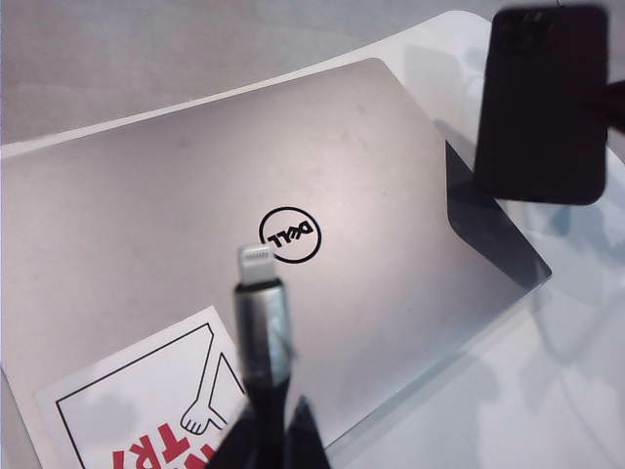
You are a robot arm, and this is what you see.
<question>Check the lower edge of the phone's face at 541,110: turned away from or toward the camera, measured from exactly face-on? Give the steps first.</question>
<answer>Normal (right, down, forward): x=-0.17, y=-0.21, z=-0.96
Result: toward</answer>
